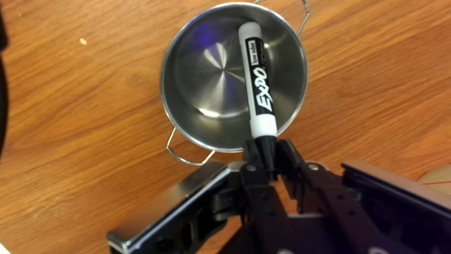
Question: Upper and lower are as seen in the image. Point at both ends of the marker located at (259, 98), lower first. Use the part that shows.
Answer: (268, 171) and (250, 22)

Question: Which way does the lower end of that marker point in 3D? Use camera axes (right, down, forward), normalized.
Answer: x=0.09, y=0.96, z=-0.25

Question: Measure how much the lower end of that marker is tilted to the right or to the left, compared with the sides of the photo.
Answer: To the right by 7 degrees

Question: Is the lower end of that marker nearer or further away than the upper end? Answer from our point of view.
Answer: Nearer

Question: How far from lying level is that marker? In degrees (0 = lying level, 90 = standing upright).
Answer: 33 degrees

